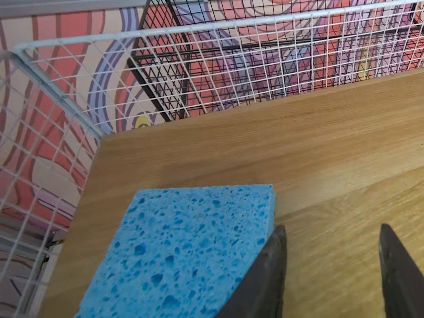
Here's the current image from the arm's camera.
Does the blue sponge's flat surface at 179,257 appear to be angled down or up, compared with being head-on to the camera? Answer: up
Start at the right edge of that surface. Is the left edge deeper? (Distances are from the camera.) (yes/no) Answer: yes
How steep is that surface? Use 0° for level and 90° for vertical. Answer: 3 deg
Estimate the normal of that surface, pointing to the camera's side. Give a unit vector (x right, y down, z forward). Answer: [-0.33, -0.61, -0.72]
